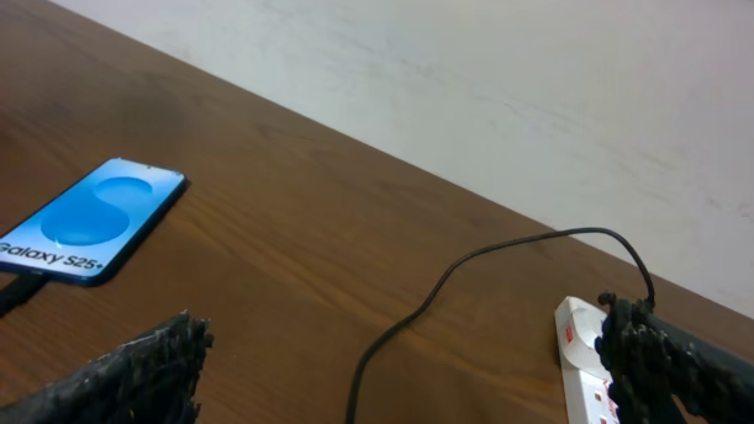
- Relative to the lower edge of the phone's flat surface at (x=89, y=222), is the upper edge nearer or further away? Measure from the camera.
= Further away.
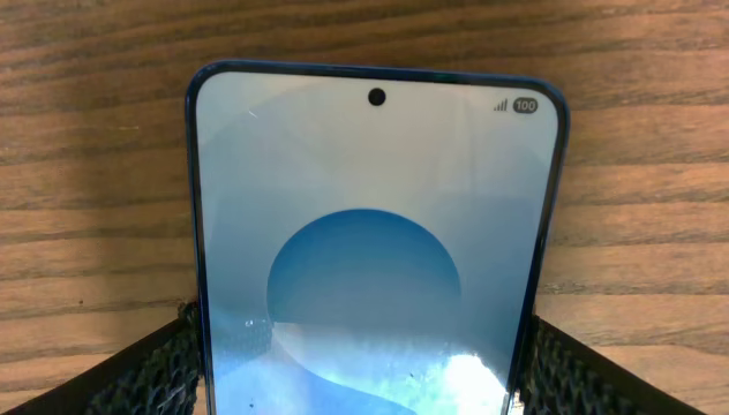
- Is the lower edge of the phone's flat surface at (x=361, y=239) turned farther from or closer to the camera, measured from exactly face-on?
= Farther.
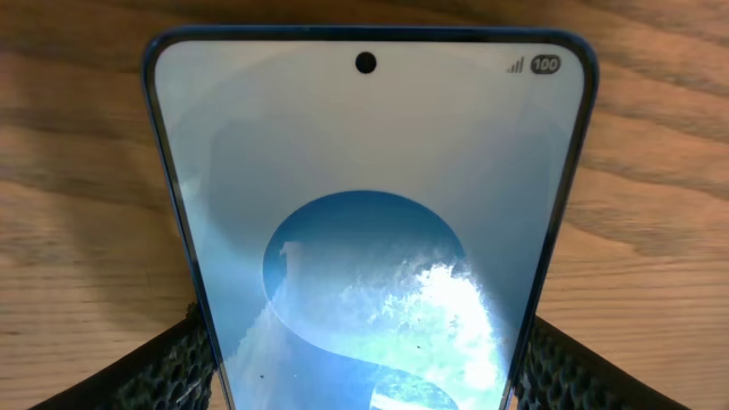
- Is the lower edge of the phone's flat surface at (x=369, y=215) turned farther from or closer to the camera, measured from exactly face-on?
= Farther.
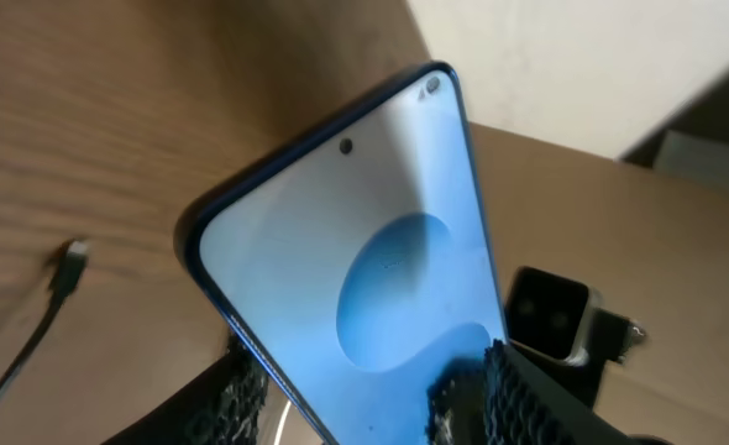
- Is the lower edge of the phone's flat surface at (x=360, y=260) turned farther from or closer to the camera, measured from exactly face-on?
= Farther.
